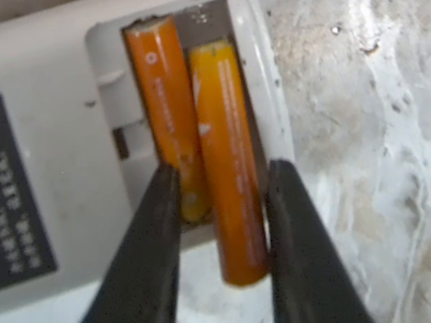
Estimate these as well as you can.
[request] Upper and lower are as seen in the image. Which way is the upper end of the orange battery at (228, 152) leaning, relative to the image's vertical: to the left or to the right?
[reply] Left
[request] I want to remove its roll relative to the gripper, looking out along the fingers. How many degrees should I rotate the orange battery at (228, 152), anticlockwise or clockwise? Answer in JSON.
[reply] {"turn": "clockwise", "degrees": 12}
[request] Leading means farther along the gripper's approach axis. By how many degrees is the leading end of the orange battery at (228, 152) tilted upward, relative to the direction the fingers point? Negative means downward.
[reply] 57
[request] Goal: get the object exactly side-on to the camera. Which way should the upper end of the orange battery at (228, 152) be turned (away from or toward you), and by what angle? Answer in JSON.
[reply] {"turn": "away", "degrees": 18}
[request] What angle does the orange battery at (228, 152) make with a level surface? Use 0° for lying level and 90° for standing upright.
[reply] 16 degrees
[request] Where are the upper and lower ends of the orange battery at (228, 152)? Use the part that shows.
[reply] (210, 42) and (248, 284)
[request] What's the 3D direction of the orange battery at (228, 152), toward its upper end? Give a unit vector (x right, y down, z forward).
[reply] [-0.18, -0.94, -0.31]
